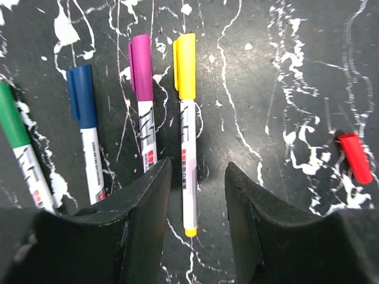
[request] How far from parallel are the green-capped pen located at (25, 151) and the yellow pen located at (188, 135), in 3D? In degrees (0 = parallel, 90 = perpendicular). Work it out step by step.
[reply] Ends: upper (0, 82); lower (48, 216)
Axis, lower to upper (right, down, forward): x=-0.22, y=-0.95, z=-0.21
Other ends: upper (185, 33); lower (191, 237)
Other axis, lower to upper: x=-0.03, y=-0.97, z=-0.22
Result: 11°
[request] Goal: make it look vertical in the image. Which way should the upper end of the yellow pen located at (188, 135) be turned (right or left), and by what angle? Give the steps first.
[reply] Ends: upper (185, 33); lower (191, 237)
Result: turn it 2° right
